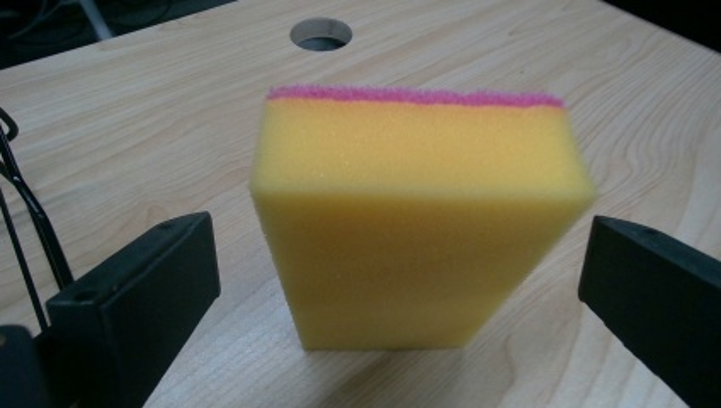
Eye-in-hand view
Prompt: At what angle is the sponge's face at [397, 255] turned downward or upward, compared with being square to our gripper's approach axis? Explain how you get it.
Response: Normal (right, down, forward): (0.02, 0.80, -0.60)
Fingers: (0.00, -0.30, 0.95)
Result: 36 degrees down.

